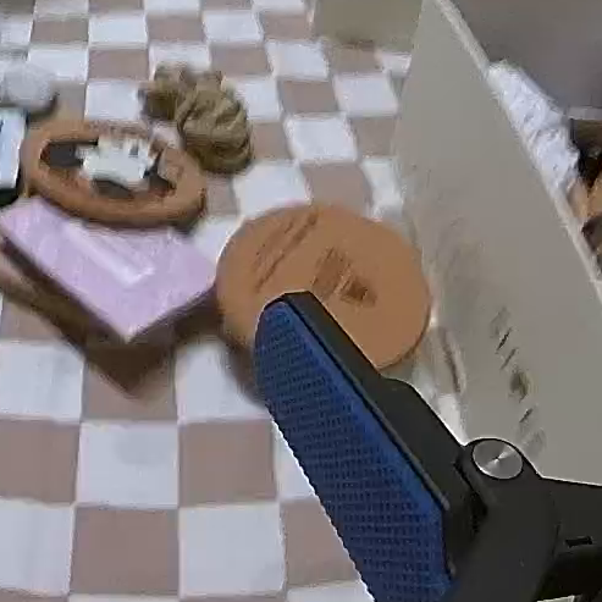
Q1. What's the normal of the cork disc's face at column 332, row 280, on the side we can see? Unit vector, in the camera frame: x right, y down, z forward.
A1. x=0.18, y=-0.62, z=-0.76

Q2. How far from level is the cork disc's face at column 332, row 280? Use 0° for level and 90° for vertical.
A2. 2°

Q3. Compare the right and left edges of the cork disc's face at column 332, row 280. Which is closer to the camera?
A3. left

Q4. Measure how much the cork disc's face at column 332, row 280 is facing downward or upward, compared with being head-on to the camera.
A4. 41° up

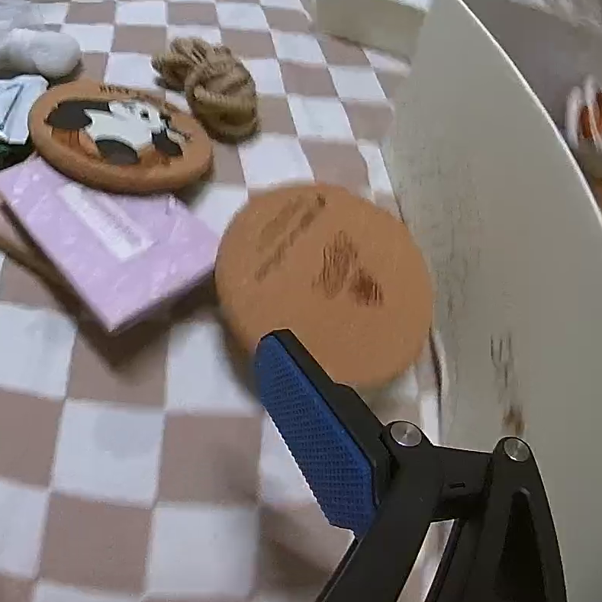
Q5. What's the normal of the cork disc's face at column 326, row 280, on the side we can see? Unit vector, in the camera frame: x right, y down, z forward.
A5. x=0.29, y=-0.46, z=-0.84

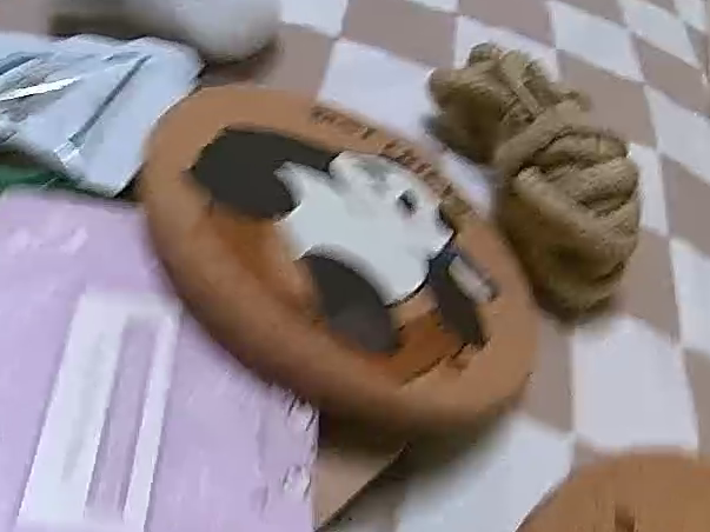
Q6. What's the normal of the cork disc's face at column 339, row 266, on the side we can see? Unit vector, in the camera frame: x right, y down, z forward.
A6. x=0.48, y=-0.66, z=-0.58

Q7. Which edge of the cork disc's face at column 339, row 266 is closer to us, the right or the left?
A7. left

